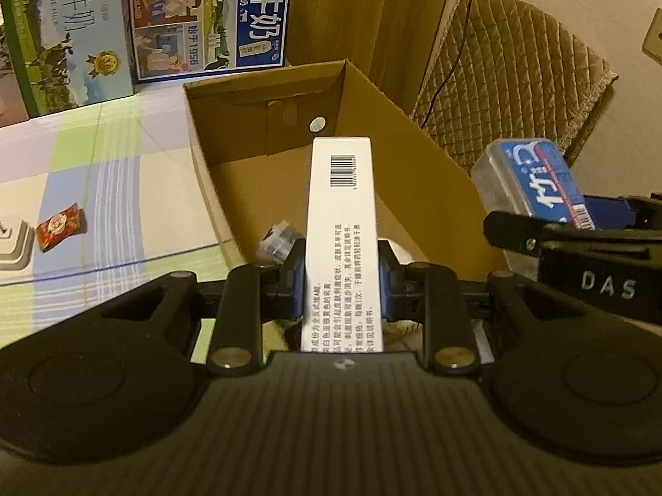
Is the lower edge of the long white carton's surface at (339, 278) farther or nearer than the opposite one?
nearer
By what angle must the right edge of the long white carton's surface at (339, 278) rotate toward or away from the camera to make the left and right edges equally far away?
turn it 1 deg away from the camera
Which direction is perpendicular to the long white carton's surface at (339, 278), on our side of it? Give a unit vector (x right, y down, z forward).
[-0.03, -0.46, -0.89]
